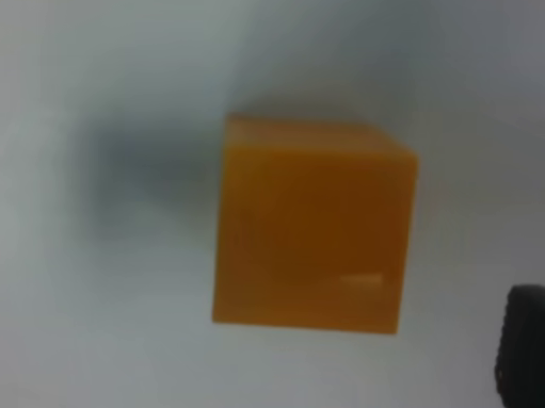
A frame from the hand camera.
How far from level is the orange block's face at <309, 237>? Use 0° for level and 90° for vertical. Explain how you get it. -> Normal (right, down, forward): (0.10, 0.24, -0.97)
Up: (0.06, 0.21, -0.98)
Result: 3 degrees
